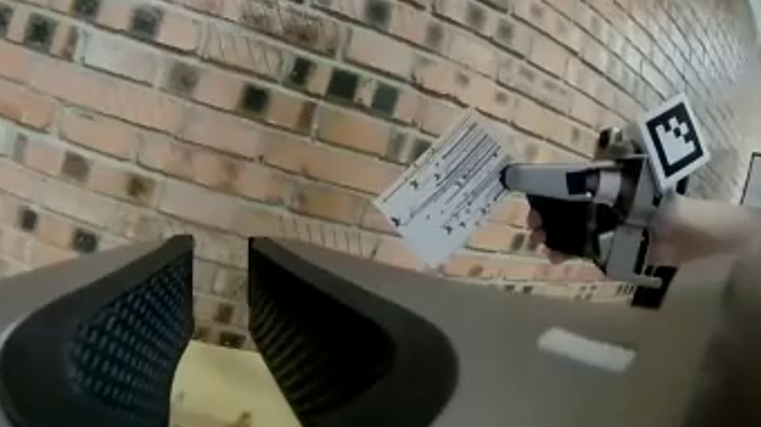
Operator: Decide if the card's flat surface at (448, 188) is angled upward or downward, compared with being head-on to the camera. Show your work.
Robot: Normal (right, down, forward): (0.06, 0.25, -0.97)
Result: Downward.
